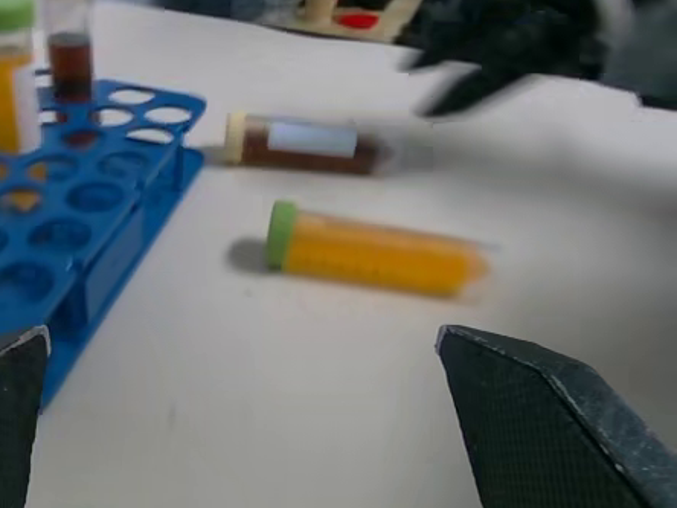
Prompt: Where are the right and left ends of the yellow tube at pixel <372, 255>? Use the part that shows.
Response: <485, 275> and <267, 237>

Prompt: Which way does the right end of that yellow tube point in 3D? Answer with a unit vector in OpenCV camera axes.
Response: [0.98, 0.18, 0.11]

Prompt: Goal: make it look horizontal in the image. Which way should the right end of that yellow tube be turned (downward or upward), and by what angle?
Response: turn it 10 deg up

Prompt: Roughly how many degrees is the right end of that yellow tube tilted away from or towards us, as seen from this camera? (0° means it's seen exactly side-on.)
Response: 10 deg away

